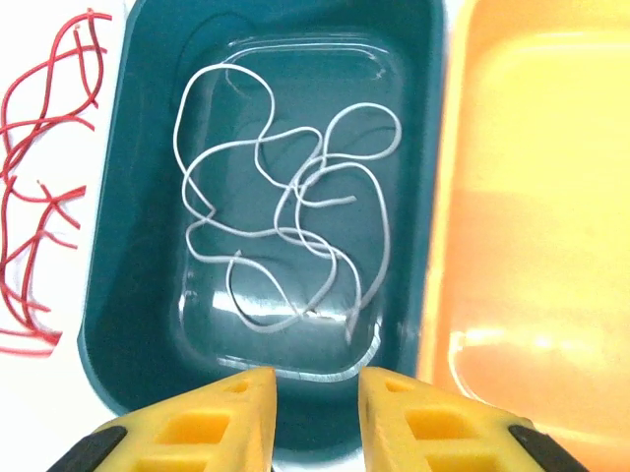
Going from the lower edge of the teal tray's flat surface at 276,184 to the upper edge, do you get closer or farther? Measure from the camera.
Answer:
farther
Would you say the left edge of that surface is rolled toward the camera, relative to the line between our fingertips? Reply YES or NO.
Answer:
NO
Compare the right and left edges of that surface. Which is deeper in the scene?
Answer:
left
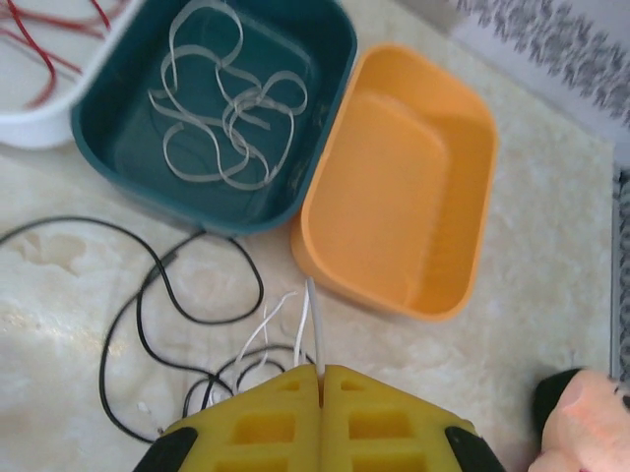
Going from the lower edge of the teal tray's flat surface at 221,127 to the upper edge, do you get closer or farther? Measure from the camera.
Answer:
farther
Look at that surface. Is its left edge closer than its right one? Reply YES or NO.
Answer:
YES
